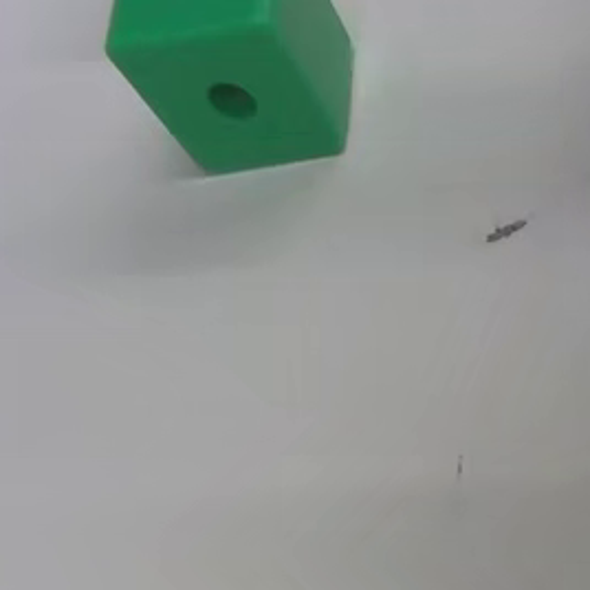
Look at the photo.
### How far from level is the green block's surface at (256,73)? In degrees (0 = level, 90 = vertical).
88 degrees.

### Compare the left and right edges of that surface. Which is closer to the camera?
The right edge.

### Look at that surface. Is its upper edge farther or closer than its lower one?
Closer.

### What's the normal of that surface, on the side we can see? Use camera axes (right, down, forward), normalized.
[-0.08, 0.79, -0.60]

